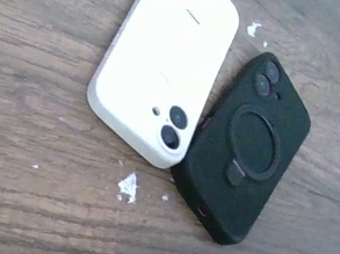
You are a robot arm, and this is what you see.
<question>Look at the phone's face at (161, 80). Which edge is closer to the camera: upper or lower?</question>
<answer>The lower edge.</answer>
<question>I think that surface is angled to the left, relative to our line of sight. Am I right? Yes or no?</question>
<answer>No.</answer>
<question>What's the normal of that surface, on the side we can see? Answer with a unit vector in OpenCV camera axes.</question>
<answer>(0.70, -0.34, -0.63)</answer>
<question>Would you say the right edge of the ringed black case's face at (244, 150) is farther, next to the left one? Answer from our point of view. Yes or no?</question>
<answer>Yes.</answer>
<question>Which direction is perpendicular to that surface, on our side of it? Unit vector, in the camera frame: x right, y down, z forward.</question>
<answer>(0.72, -0.32, -0.62)</answer>
